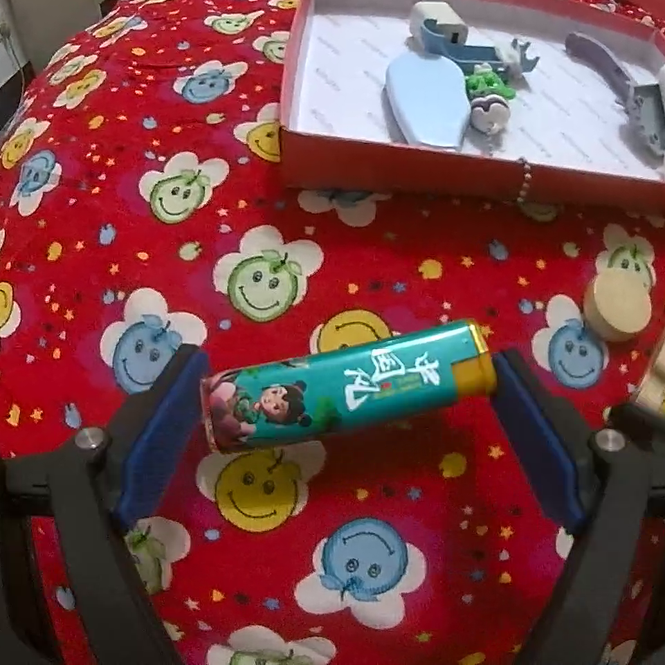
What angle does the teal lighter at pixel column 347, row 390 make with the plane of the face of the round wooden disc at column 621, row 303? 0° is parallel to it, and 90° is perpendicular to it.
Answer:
1 degree
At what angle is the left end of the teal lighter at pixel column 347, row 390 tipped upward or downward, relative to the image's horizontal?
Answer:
13 degrees down
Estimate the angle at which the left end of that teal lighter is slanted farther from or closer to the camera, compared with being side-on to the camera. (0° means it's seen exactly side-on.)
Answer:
4 degrees closer
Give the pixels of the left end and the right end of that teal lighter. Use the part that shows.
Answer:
column 203, row 418 and column 488, row 350
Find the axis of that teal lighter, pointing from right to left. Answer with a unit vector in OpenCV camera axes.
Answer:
[-0.97, 0.22, -0.06]
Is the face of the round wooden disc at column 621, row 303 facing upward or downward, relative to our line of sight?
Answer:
up
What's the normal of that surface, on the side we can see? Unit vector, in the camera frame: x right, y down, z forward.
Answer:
[-0.05, -0.33, -0.94]
